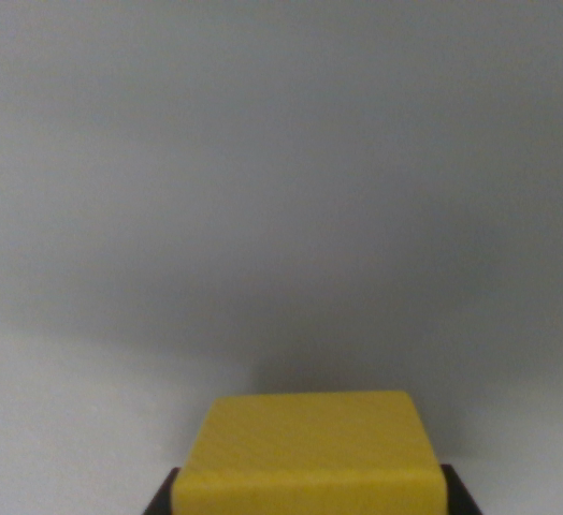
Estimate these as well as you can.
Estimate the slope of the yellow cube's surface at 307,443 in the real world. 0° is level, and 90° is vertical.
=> 85°
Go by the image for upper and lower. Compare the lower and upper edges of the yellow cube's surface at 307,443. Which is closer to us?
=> Lower
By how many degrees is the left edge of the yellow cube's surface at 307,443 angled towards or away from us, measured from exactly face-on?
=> Away by 3°
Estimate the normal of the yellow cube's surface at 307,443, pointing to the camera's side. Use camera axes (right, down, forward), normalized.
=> [-0.03, -0.98, -0.18]
